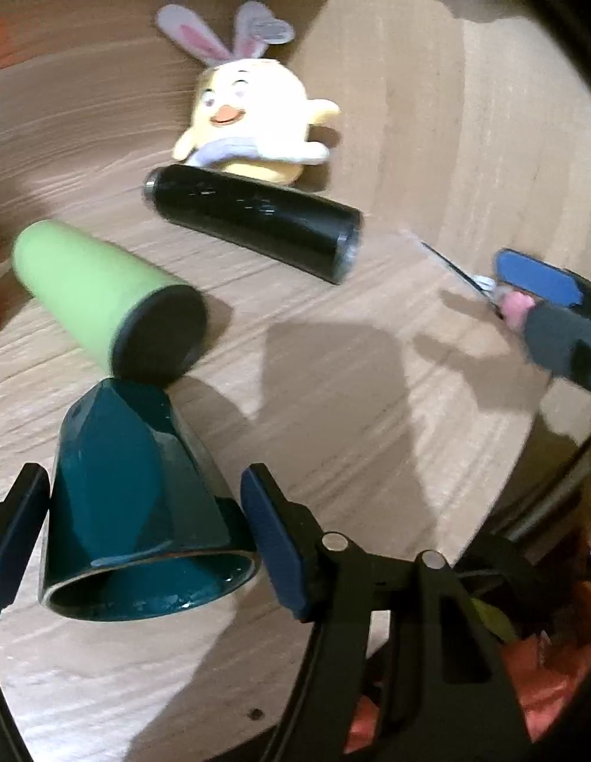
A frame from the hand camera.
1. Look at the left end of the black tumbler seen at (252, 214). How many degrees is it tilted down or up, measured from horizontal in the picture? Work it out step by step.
Ends: left (144, 184); right (355, 255)
Result: 18° up.
